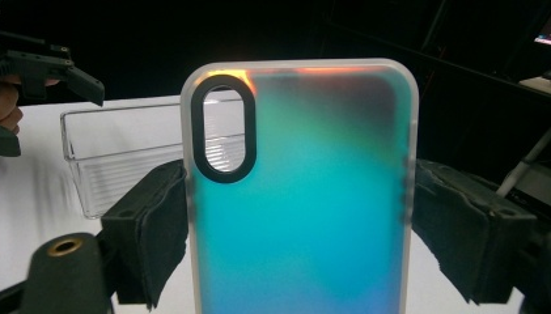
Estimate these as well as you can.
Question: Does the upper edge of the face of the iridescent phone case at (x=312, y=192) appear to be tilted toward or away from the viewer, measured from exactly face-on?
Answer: Toward

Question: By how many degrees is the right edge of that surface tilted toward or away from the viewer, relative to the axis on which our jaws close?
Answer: Toward by 2°

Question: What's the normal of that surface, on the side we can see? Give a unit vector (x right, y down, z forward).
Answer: [-0.01, 0.15, -0.99]

